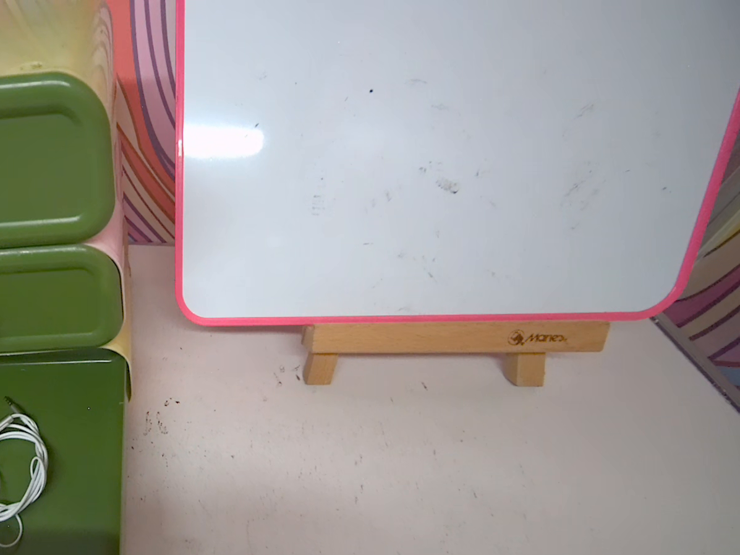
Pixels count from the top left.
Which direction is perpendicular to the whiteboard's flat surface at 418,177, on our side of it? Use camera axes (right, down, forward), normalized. (0.40, 0.12, -0.91)
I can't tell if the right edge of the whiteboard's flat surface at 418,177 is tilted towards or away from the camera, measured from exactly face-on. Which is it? Away.
